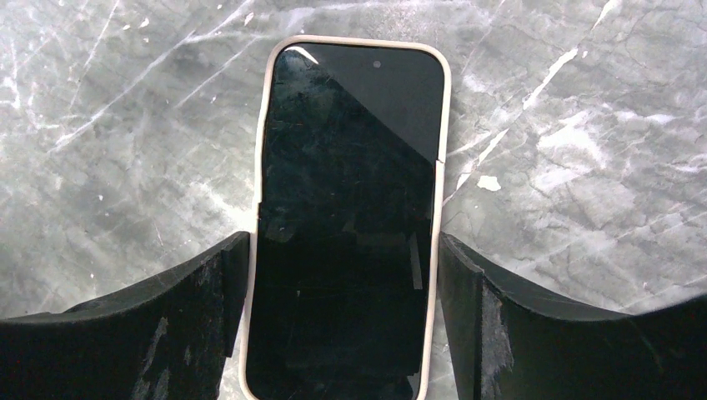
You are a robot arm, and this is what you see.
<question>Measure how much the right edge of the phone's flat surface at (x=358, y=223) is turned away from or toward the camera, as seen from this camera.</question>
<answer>4 deg toward</answer>
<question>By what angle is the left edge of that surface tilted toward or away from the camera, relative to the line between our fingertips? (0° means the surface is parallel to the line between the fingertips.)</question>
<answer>3 deg away</answer>
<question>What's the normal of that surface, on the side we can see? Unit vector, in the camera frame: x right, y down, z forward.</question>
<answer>x=-0.08, y=-0.01, z=-1.00</answer>
